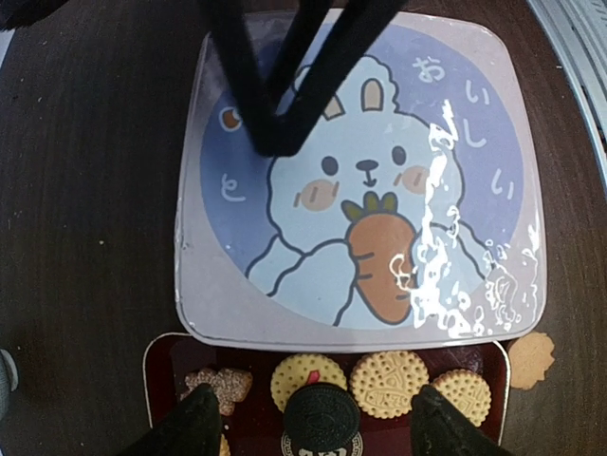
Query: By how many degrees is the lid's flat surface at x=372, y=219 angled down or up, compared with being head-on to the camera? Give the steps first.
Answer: Normal (right, down, forward): (-0.08, -0.13, -0.99)
Result: up by 9°
